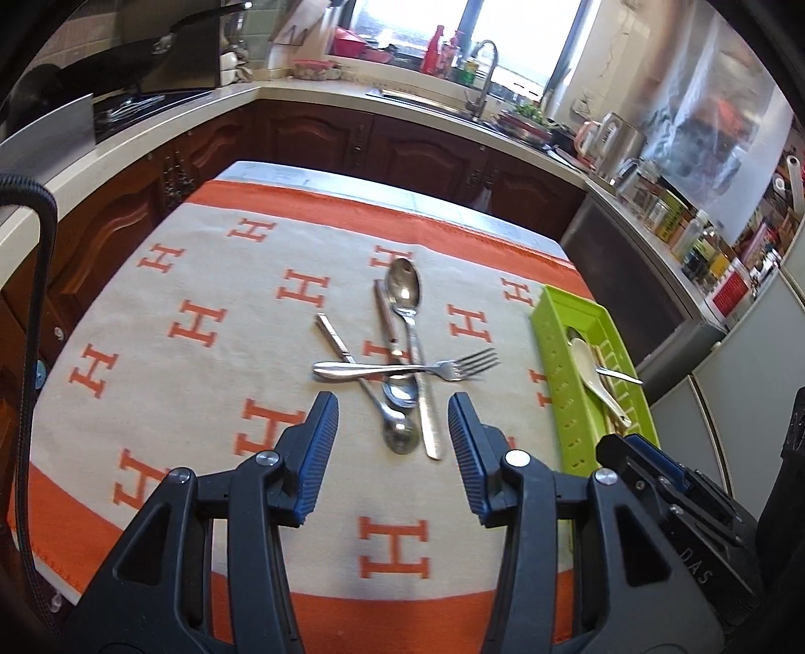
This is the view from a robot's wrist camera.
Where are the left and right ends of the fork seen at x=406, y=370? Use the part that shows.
x=312, y=371 and x=499, y=365
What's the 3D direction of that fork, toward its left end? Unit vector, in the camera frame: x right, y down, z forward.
(-0.92, -0.03, -0.39)
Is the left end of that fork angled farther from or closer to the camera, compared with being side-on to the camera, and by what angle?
26° closer
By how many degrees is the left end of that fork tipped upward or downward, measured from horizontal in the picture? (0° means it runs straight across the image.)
2° down
